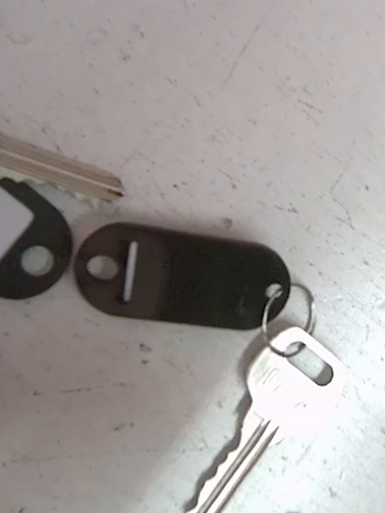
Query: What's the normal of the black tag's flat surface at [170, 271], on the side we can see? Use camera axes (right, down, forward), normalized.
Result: (0.06, 0.13, -0.99)
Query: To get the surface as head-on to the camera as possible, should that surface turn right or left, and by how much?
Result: turn it 2 degrees left
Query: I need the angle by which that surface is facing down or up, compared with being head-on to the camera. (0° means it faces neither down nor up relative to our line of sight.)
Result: 9 degrees down
